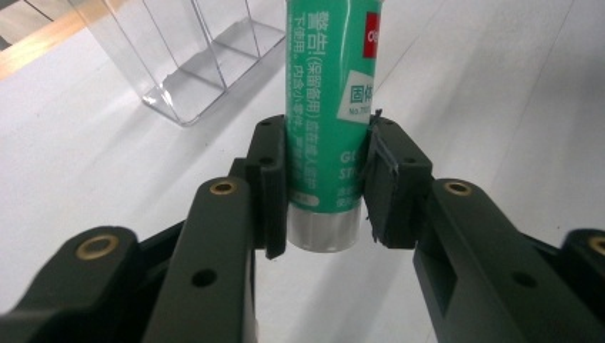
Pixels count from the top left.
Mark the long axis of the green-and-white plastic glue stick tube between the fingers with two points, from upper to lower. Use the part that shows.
[329, 0] and [323, 251]

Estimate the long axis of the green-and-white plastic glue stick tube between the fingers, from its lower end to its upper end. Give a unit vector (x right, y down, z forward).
(0.00, -0.94, -0.34)

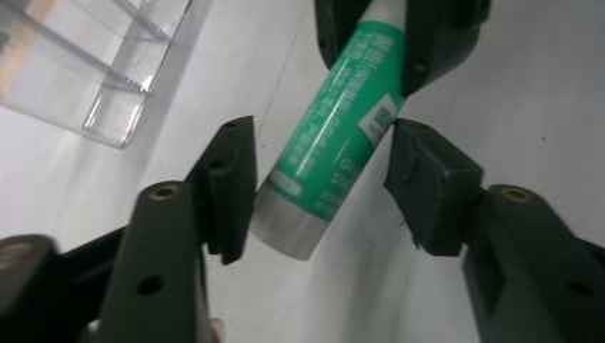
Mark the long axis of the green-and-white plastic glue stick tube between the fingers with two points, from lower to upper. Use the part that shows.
[275, 249] and [405, 1]

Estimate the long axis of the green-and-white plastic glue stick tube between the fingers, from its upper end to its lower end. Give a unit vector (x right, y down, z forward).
(-0.46, 0.89, 0.01)

